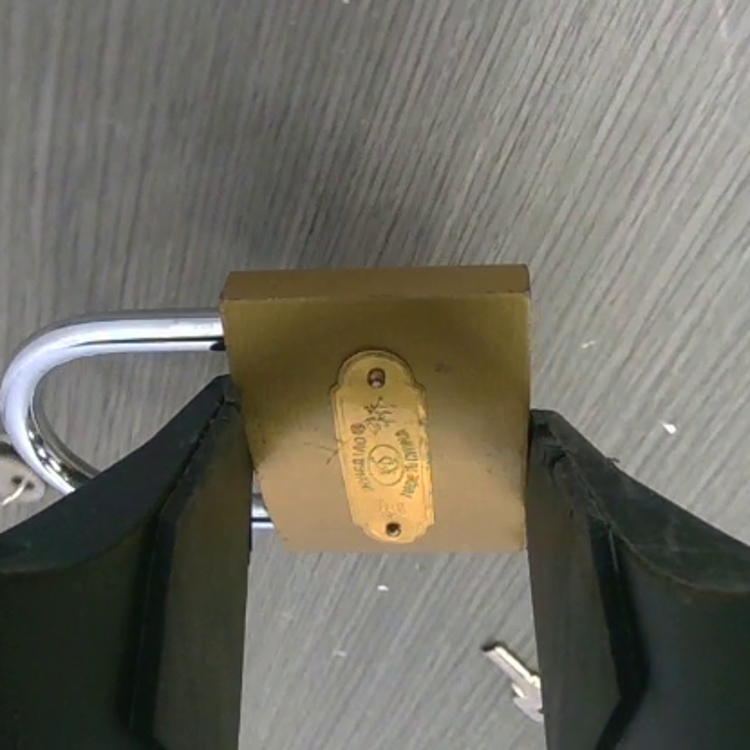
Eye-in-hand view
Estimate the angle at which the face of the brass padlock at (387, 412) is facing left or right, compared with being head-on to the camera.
6 degrees left
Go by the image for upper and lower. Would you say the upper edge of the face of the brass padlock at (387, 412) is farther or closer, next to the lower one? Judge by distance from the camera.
closer
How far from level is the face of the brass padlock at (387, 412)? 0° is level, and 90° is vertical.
3 degrees
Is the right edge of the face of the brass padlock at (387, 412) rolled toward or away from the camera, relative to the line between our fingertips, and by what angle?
4 degrees toward
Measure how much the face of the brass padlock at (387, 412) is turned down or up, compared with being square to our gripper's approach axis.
20 degrees up
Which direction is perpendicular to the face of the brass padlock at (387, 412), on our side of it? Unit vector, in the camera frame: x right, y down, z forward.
x=-0.10, y=0.56, z=-0.82
